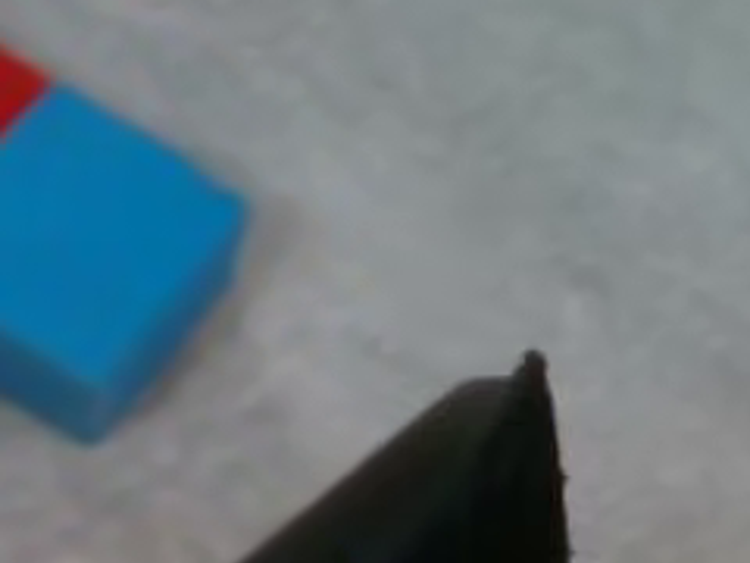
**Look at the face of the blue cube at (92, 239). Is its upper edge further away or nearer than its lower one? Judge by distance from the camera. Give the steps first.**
Normal (right, down, forward): (0.14, -0.31, -0.94)
Result: Further away.

